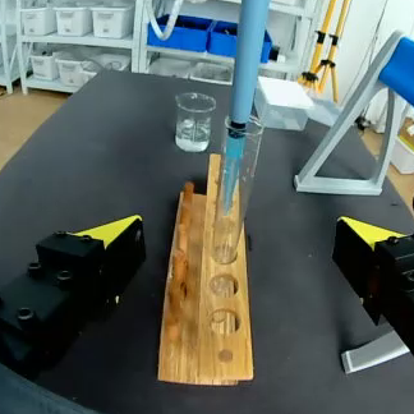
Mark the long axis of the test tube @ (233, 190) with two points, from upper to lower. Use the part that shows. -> (246, 115) and (221, 264)
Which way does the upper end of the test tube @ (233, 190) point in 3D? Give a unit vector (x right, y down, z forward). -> [0.06, -0.67, -0.74]
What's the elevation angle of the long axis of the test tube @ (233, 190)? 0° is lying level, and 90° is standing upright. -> 87°
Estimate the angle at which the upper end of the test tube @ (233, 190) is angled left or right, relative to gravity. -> left by 3°
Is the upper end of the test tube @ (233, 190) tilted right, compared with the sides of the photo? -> yes
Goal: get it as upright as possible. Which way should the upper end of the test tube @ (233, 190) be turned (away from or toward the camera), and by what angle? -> turn it away from the camera by 1°
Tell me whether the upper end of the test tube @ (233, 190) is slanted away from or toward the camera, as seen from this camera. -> toward
